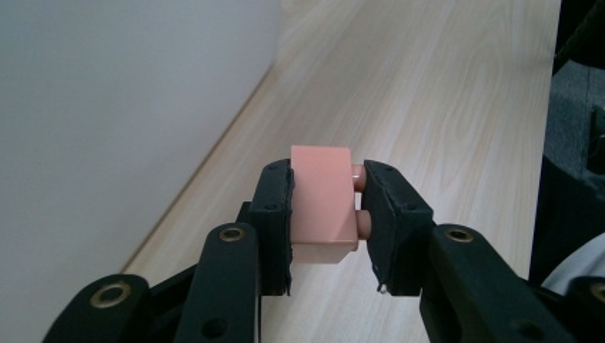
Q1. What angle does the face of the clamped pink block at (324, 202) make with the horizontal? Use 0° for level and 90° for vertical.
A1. 7°.

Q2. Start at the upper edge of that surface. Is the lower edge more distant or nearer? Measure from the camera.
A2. Nearer.

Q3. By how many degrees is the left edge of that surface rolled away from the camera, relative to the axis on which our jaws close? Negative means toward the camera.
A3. 0

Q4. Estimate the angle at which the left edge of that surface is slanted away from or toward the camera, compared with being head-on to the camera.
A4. Toward the camera by 4°.

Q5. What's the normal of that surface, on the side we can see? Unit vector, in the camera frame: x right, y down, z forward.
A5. [0.00, -0.52, -0.85]

